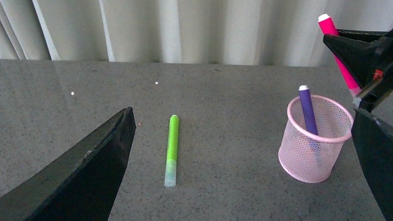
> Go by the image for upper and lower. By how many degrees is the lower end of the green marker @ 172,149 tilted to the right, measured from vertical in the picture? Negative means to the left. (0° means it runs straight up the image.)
-4
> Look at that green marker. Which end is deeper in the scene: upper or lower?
Upper.
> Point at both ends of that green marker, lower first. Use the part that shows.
169,186 and 174,115
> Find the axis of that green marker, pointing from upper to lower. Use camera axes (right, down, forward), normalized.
x=0.02, y=0.67, z=-0.74
